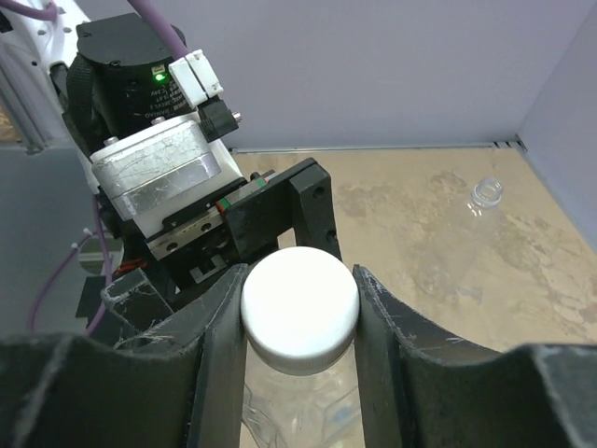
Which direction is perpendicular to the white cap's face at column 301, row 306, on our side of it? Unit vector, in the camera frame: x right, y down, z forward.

x=0.03, y=-0.61, z=-0.79

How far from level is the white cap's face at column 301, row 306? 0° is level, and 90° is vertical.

3°

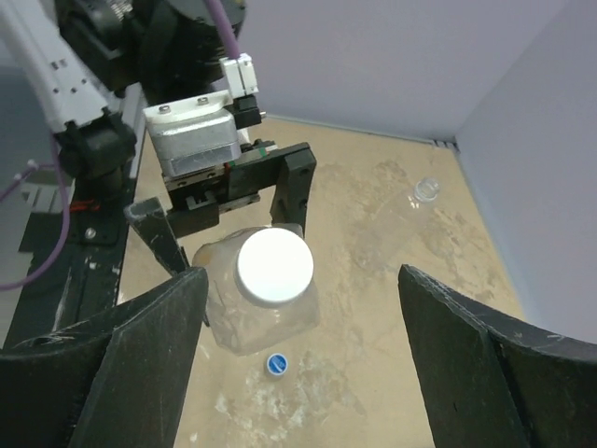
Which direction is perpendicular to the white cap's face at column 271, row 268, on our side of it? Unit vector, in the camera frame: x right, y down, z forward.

x=0.21, y=-0.35, z=-0.92

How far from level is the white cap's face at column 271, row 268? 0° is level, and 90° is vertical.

14°

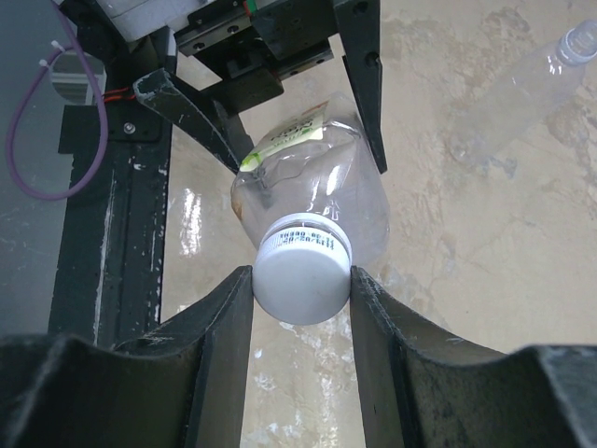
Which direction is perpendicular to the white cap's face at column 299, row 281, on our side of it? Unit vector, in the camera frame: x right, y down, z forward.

x=-0.07, y=0.39, z=-0.92

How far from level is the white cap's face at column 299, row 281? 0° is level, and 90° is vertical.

40°

